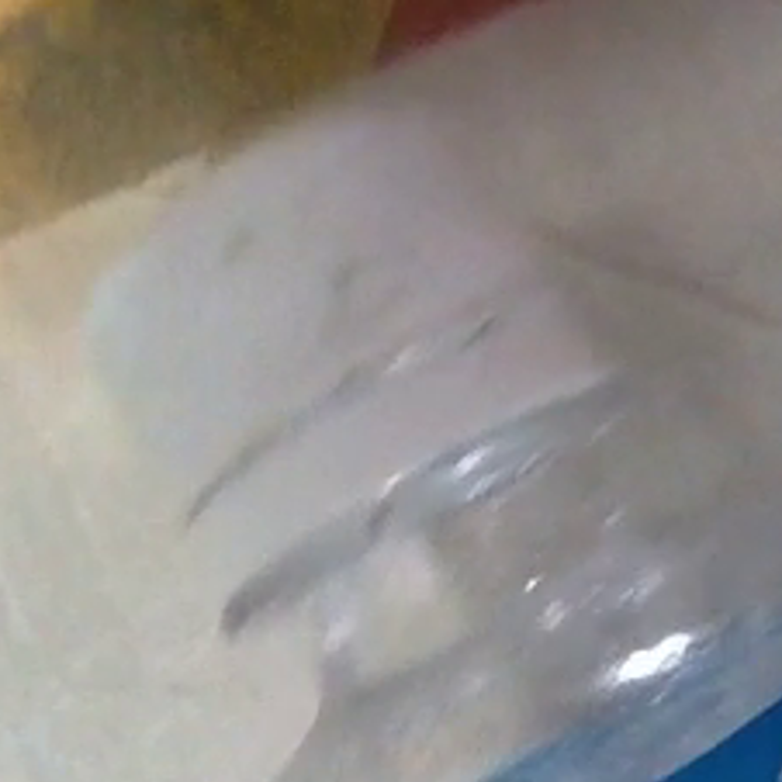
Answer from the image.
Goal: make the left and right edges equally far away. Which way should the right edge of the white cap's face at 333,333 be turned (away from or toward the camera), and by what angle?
turn it away from the camera by 25 deg
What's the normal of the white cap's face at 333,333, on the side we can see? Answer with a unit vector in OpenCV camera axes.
(-0.39, 0.04, -0.92)
